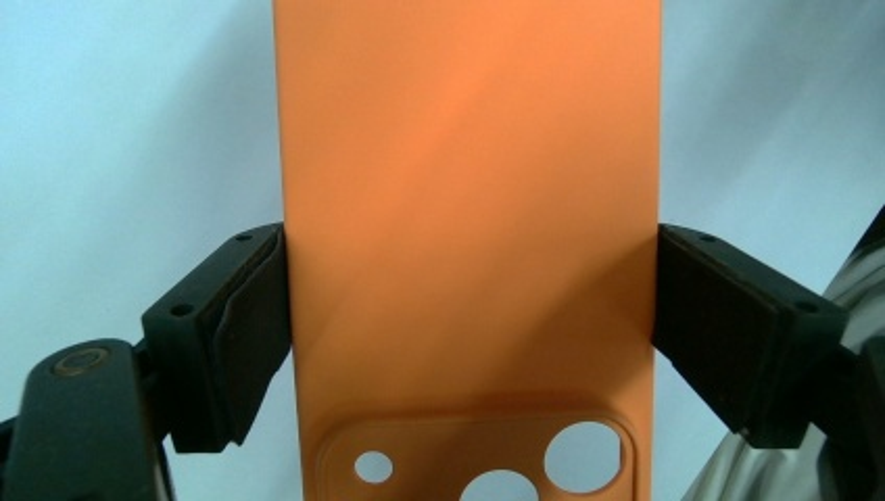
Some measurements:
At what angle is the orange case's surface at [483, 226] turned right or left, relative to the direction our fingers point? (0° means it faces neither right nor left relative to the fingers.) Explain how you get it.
Normal (right, down, forward): [0.03, 0.10, -0.99]
Fingers: [0.00, -0.30, 0.95]
Result: 2° right
